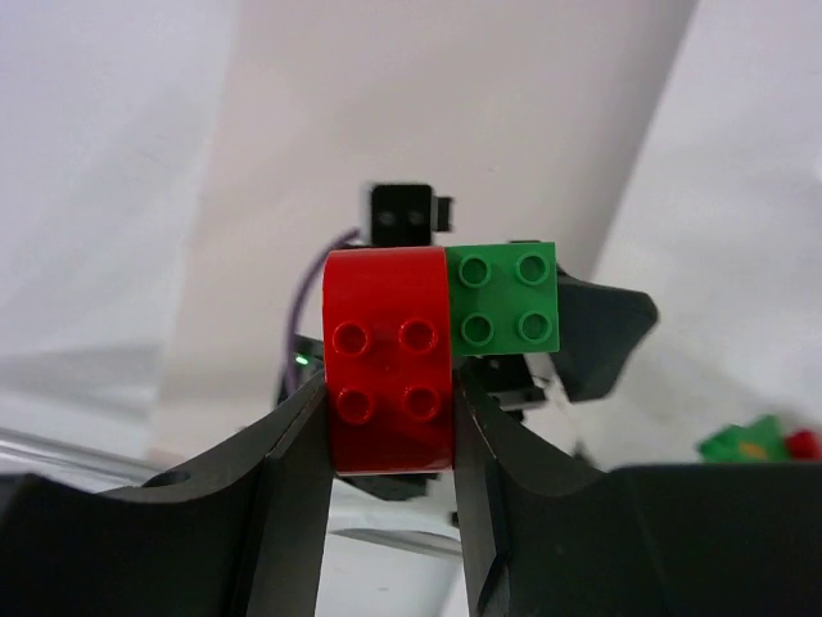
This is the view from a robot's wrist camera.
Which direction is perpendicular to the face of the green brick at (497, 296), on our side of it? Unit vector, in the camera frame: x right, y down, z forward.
x=0.00, y=-0.03, z=-1.00
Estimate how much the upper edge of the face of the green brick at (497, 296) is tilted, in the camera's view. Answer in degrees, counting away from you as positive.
3
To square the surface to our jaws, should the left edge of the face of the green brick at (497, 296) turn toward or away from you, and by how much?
turn it 1° away from me
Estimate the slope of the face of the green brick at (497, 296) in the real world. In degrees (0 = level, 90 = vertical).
84°
